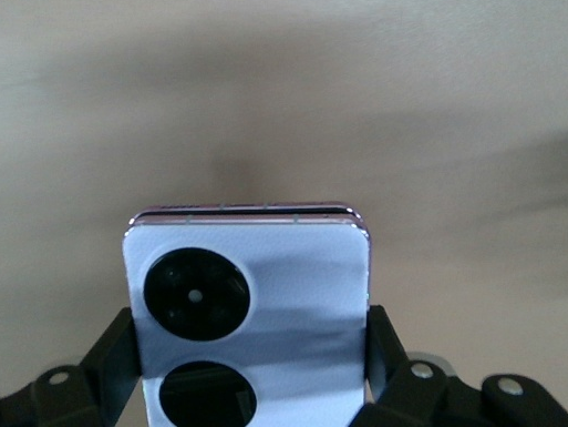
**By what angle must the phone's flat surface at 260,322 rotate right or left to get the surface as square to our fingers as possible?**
Turn it 2° right.

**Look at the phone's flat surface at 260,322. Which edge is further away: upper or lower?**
Lower.

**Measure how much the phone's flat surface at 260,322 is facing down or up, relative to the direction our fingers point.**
8° down.

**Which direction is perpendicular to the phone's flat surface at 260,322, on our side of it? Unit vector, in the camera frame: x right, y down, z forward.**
(-0.02, 0.36, -0.93)

